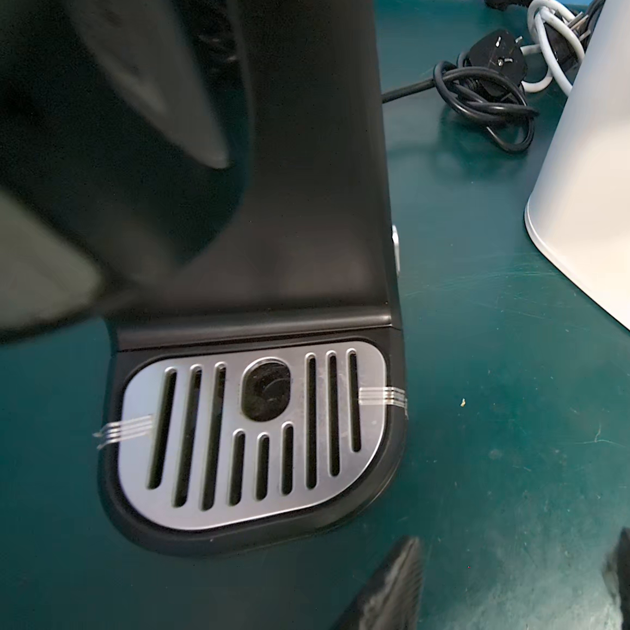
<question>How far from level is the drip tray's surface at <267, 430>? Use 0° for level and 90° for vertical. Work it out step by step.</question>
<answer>Normal (right, down, forward): [-0.23, -0.43, -0.87]
Up: [-0.20, -0.44, -0.87]
Result: 2°</answer>
